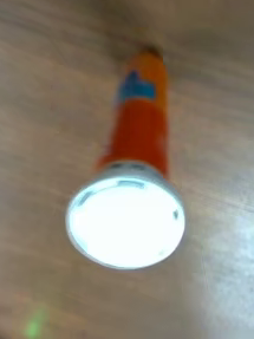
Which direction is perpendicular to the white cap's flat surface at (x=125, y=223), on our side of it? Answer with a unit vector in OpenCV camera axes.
[-0.10, 0.48, -0.87]
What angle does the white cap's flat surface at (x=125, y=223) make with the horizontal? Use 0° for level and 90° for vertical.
3°.
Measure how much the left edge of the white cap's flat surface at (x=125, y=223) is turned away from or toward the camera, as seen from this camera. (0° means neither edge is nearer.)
7° away.
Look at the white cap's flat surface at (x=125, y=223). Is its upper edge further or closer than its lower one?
Closer.
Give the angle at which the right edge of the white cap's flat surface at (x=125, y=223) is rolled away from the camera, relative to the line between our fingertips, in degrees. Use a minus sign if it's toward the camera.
-6
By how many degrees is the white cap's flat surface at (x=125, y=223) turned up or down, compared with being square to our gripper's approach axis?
4° up.
